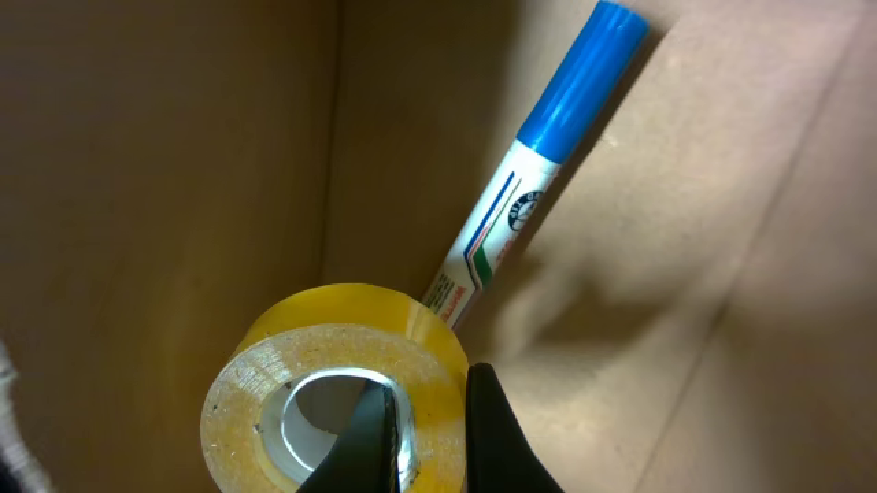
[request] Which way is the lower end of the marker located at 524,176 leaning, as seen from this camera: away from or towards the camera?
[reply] away from the camera
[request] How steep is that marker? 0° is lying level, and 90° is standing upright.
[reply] 0°
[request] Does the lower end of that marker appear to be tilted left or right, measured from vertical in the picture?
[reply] left
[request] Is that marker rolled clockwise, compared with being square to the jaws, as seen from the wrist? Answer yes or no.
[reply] yes
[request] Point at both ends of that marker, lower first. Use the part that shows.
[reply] 437,317 and 627,8
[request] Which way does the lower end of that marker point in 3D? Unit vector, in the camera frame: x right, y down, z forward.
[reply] [-0.45, 0.80, 0.40]
